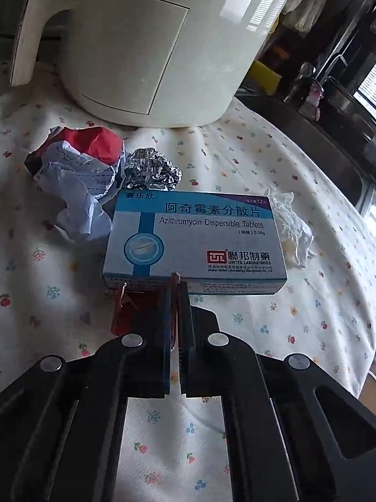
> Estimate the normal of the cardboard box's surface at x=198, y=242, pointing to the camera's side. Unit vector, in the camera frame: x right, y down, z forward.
x=0.09, y=-0.51, z=-0.86
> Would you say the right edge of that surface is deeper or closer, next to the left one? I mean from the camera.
Deeper.
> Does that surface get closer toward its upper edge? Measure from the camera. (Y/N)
N
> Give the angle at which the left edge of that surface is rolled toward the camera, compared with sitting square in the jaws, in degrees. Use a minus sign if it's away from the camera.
1
